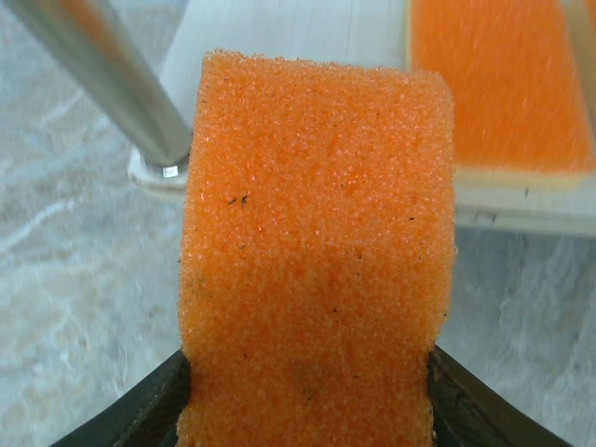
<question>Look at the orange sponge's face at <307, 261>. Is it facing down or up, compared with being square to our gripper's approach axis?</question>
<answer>Up</answer>
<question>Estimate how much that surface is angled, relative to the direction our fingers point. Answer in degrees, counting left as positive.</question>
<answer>-4</answer>
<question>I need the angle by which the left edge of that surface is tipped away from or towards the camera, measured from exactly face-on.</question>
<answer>Towards the camera by 3 deg</answer>
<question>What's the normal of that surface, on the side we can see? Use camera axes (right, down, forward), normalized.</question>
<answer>x=0.03, y=-0.18, z=-0.98</answer>
